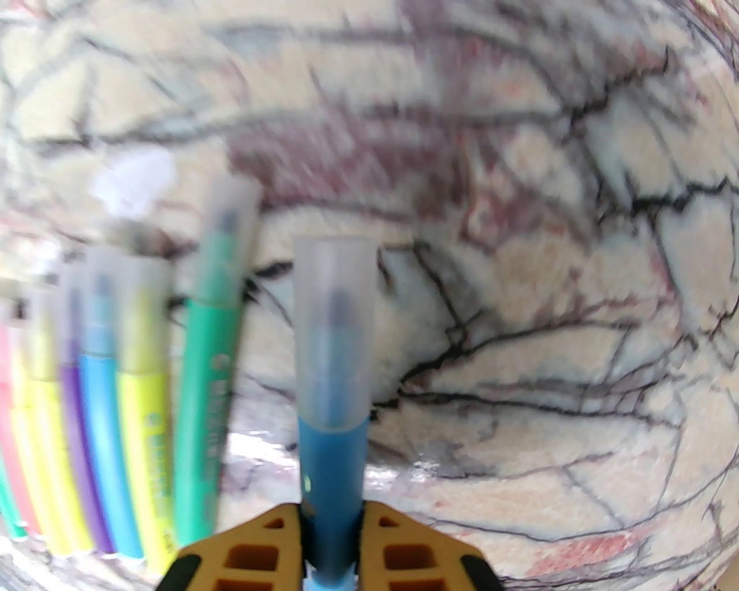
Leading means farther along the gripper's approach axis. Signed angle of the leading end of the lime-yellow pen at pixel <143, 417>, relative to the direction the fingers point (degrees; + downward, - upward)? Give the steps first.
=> Ends: upper <146, 256>; lower <164, 573>
Axis, lower to upper (right, down, forward): (0.11, -0.99, -0.05)
Fingers: (-0.08, -0.45, 0.89)
Result: -66
